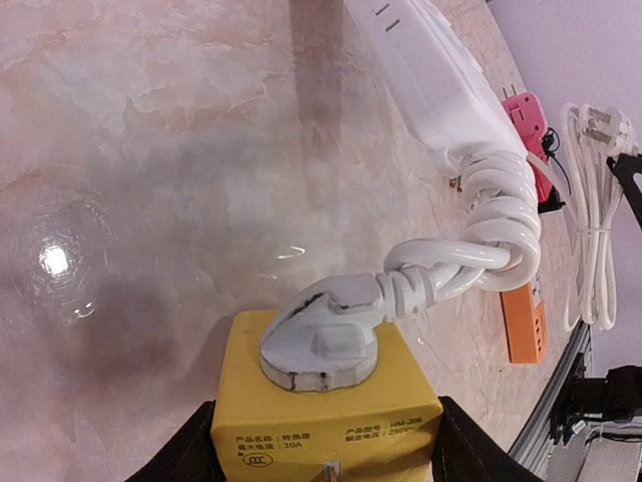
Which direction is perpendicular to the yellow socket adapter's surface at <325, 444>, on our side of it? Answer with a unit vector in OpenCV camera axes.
[0.11, 0.20, -0.97]

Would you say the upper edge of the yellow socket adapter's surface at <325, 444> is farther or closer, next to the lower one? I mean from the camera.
closer

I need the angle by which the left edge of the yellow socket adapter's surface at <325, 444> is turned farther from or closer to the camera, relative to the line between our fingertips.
closer by 7 deg

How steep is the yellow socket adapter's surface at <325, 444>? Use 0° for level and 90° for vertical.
36 deg

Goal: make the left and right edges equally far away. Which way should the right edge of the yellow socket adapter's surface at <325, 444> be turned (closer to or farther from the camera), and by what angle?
turn it closer to the camera by 10 deg

